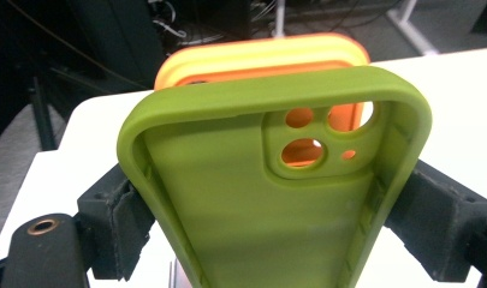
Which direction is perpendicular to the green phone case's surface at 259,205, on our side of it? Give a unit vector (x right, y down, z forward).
x=0.05, y=0.59, z=-0.81
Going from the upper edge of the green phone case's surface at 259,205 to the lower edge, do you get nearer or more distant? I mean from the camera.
more distant
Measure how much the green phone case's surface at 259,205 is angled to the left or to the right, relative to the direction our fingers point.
right by 3°
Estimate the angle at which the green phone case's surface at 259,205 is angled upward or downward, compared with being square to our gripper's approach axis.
down by 19°
